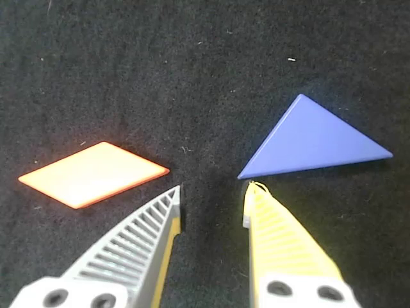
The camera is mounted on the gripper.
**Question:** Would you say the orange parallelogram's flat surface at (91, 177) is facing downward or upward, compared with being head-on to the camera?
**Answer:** upward

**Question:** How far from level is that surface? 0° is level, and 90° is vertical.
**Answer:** 8 deg

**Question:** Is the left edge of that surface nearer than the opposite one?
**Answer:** no

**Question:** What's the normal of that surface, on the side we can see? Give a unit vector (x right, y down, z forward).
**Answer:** (-0.15, -0.20, -0.97)

